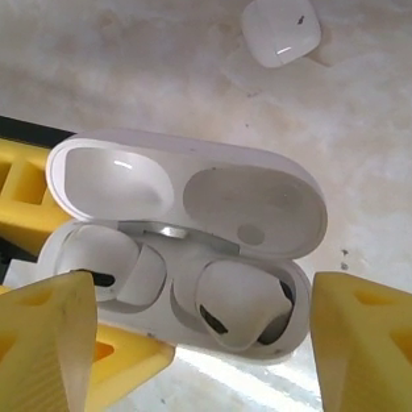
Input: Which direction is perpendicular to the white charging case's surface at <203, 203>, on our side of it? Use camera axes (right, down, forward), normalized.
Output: (-0.25, 0.53, -0.81)
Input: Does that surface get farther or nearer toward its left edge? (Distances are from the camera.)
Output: farther
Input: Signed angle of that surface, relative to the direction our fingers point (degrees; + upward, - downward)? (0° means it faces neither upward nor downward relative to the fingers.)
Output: 4
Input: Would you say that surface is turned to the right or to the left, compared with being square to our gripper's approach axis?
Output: to the left
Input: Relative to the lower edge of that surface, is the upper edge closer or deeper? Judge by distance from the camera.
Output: closer
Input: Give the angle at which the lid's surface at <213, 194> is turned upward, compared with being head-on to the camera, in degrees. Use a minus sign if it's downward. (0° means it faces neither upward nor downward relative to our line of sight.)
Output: -33
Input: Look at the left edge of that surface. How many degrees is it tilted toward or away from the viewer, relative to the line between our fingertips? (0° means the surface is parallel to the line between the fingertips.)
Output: away from the viewer by 16 degrees
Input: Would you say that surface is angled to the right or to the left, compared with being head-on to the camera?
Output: to the left
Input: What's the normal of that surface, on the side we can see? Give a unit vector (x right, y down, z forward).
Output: (-0.26, 0.55, -0.79)
